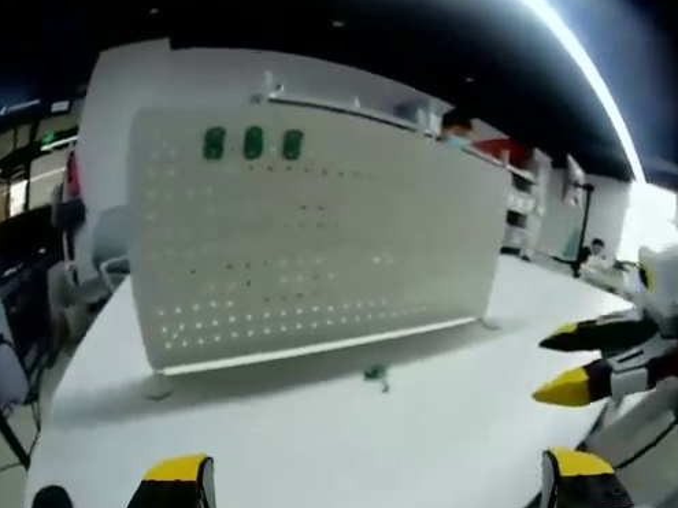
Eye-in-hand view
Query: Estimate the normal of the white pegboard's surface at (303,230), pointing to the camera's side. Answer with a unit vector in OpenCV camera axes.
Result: [0.42, 0.21, -0.88]
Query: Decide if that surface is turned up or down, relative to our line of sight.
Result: down
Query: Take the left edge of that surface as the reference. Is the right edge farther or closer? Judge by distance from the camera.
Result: farther
